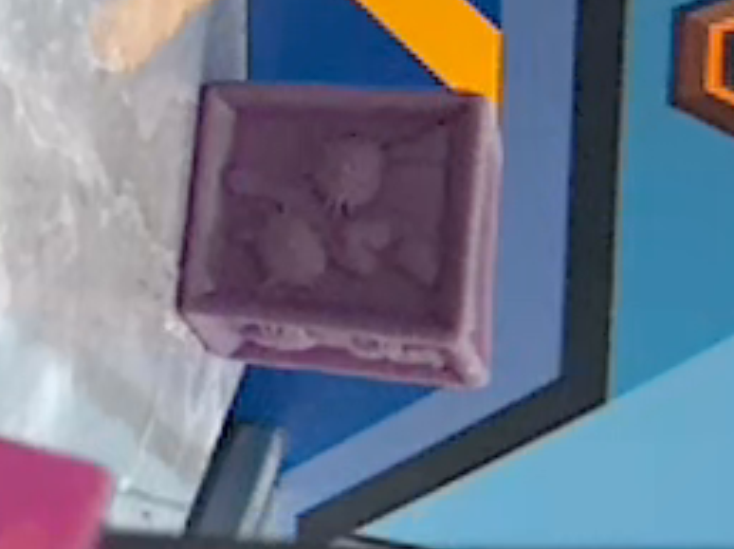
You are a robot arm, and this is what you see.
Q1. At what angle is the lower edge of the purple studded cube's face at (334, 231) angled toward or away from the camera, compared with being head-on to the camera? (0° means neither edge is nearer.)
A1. 7 degrees toward the camera

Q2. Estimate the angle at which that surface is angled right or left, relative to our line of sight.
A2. 2 degrees right

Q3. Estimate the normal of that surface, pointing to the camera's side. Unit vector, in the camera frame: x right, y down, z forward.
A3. (0.04, -0.11, -0.99)

